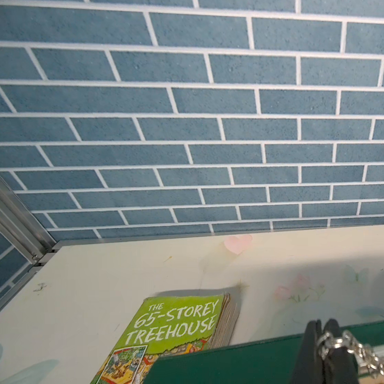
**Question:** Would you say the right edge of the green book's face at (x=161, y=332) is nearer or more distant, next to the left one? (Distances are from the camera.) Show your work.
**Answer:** Normal (right, down, forward): [-0.33, -0.82, -0.47]
Result: Nearer.

